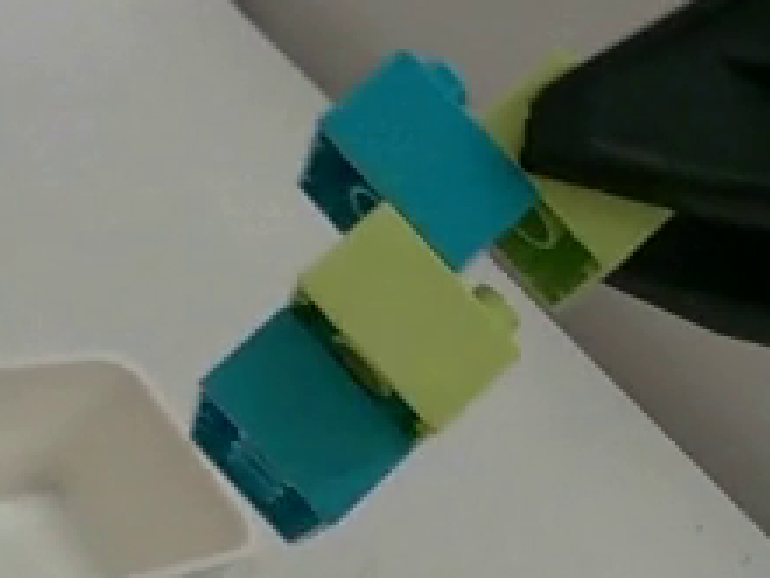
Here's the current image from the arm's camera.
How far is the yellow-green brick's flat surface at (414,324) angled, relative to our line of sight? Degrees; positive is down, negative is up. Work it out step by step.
Normal (right, down, forward): [0.11, -0.17, -0.98]
Result: -9
